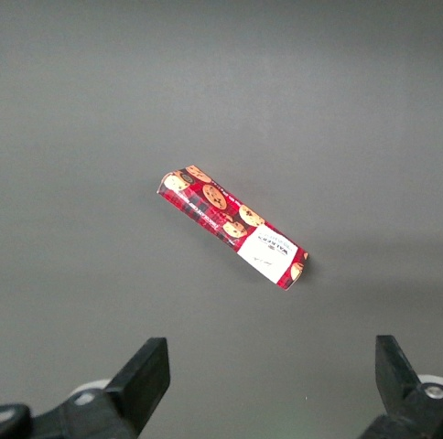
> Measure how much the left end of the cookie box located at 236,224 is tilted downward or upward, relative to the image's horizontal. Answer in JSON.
{"direction": "up", "degrees": 39}
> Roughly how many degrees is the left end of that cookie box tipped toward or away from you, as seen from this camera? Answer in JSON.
{"direction": "away", "degrees": 3}
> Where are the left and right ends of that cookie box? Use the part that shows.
169,171 and 299,275
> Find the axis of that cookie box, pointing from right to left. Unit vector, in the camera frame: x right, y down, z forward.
(-0.77, -0.63, 0.08)
